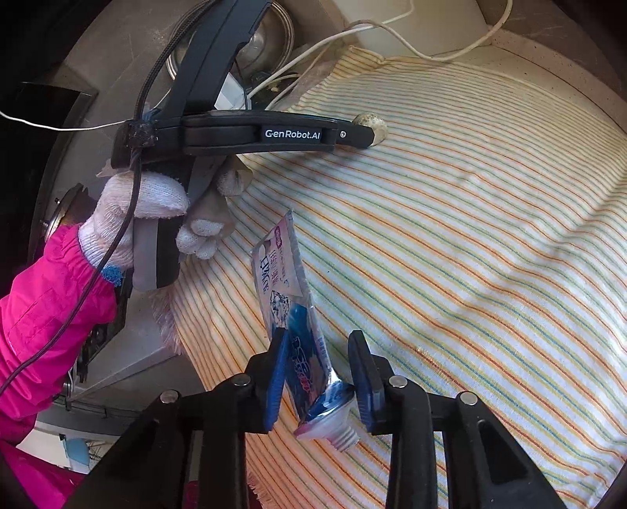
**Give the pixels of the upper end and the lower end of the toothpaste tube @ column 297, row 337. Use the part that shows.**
column 262, row 218 and column 337, row 452

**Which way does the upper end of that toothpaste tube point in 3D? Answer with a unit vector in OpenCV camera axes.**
[-0.29, -0.59, 0.75]

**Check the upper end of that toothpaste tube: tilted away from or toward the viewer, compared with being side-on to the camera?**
away from the viewer

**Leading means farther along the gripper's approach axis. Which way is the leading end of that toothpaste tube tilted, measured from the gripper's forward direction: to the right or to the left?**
to the left

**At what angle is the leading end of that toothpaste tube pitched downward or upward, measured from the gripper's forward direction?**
27° upward

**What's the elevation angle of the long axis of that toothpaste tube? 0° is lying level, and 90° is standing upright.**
12°

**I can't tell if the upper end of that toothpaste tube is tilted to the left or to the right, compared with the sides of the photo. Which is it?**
to the left

